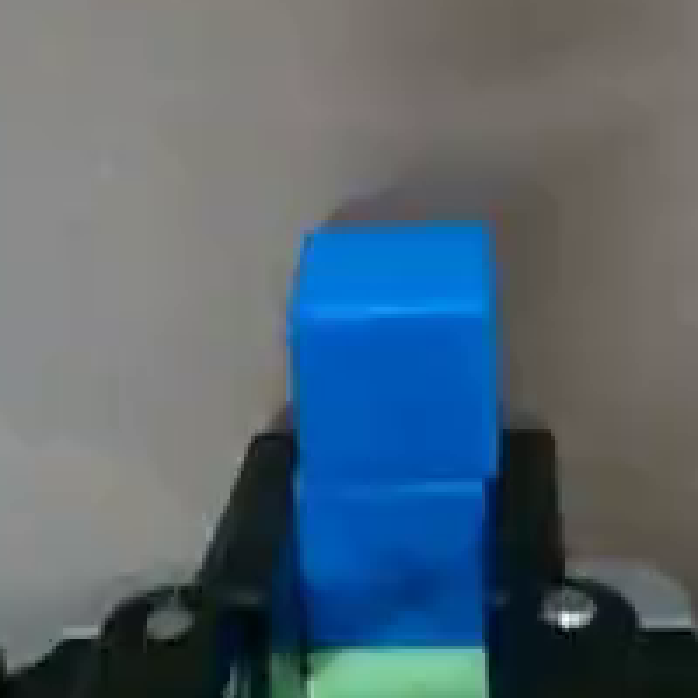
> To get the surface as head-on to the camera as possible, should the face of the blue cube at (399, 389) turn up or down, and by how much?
turn it 27° up
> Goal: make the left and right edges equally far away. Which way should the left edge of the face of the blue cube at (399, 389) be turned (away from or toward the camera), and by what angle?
0°
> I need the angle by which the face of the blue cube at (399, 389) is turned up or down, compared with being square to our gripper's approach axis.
5° down
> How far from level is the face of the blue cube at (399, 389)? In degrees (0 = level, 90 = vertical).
5°
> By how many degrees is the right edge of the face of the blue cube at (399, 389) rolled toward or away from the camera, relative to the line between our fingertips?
3° away from the camera
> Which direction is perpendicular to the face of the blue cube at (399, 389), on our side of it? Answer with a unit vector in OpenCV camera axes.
x=-0.04, y=0.43, z=-0.90
